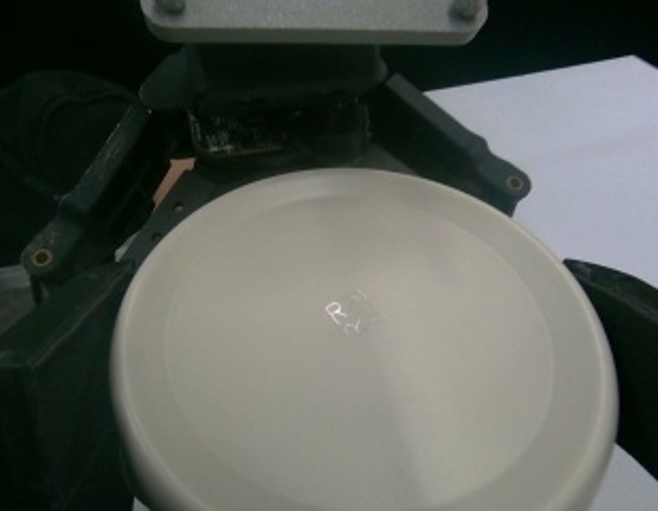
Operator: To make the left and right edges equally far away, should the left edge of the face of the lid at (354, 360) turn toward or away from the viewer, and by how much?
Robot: Turn it 7 degrees away from the viewer
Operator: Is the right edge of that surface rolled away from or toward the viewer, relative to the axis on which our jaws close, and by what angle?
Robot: 1 degree away from the viewer
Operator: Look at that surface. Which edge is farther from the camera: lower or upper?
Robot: The upper edge
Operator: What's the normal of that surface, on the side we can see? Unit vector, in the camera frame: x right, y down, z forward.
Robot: x=0.07, y=-0.64, z=-0.77
